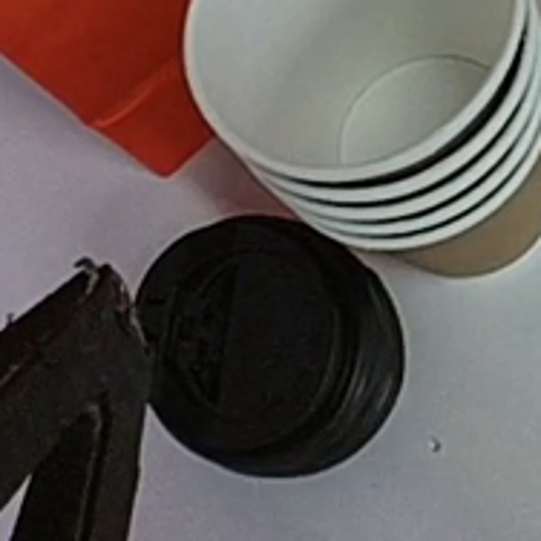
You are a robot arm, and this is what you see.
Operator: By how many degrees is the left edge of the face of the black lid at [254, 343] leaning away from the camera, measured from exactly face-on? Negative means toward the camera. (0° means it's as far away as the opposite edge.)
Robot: 27
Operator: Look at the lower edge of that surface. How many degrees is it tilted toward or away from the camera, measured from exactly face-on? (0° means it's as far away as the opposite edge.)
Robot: 8 degrees toward the camera.
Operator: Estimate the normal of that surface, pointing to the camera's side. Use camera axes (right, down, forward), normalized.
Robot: [-0.43, -0.19, -0.88]
